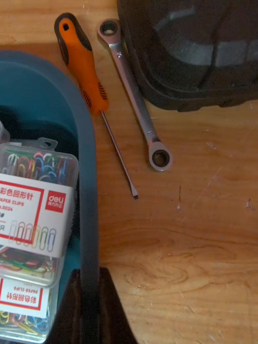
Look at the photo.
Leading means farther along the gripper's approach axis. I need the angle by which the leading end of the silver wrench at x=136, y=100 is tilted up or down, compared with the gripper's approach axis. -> 52 degrees up
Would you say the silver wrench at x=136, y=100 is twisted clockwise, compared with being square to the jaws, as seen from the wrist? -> No
